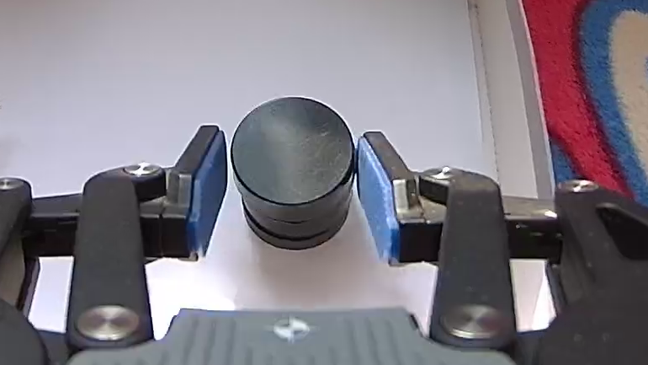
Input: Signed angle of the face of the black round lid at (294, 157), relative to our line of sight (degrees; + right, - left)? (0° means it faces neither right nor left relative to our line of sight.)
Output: -3
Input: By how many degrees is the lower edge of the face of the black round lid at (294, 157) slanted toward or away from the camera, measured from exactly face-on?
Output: toward by 27 degrees
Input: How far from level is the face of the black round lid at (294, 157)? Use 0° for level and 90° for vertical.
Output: 1 degree
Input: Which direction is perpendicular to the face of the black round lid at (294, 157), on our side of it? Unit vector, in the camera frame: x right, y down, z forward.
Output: [0.00, -0.42, -0.91]
